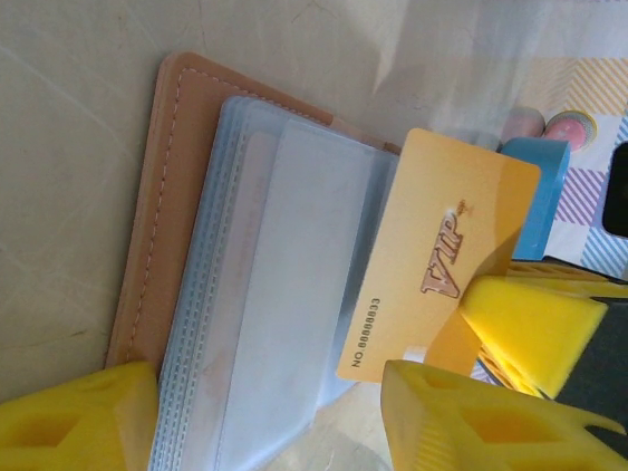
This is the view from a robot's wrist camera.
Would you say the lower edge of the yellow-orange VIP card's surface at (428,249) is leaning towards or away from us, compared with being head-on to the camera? away
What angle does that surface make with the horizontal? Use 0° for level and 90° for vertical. 37 degrees
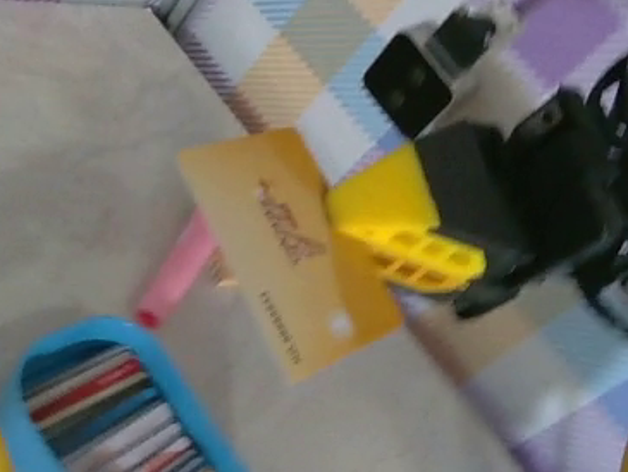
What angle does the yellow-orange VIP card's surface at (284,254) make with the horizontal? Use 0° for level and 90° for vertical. 19 degrees
